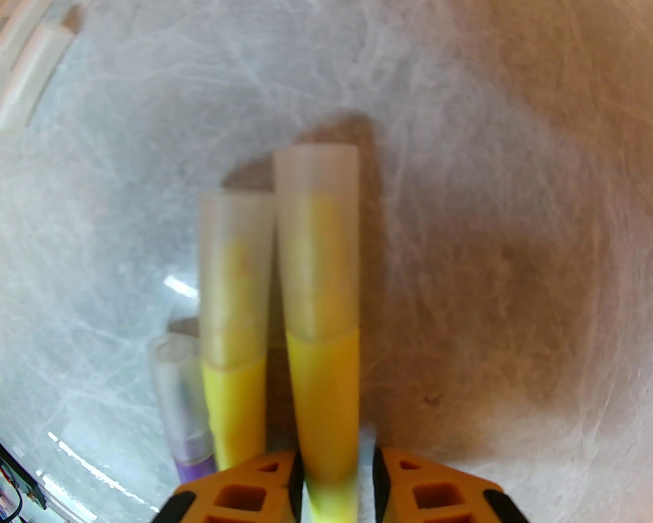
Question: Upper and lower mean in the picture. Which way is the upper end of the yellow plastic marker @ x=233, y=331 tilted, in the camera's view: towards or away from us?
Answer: towards

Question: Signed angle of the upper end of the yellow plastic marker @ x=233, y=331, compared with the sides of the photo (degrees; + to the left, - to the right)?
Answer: 1

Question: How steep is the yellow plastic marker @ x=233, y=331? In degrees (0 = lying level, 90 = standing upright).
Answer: 7°

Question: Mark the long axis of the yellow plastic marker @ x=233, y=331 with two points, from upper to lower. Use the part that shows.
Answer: x=237, y=191 and x=242, y=469

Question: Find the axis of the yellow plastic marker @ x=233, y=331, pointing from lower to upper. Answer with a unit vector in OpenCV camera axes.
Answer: [0.08, -0.98, -0.17]

